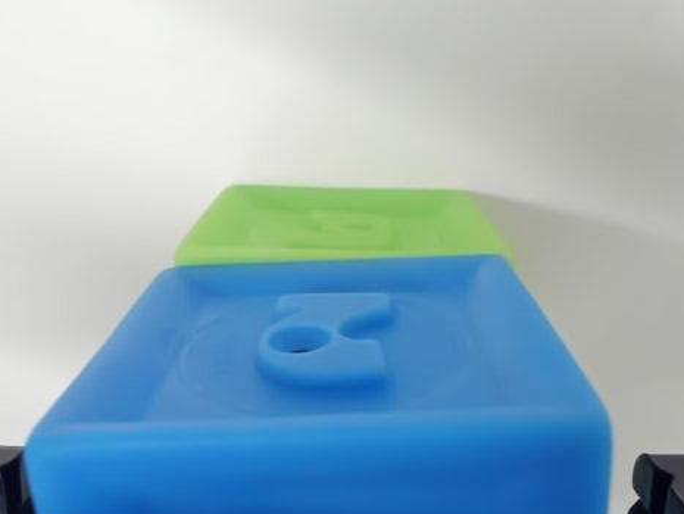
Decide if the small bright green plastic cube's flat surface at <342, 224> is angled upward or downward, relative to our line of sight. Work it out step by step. Normal (right, down, forward): [0.04, -0.95, -0.30]
Result: upward
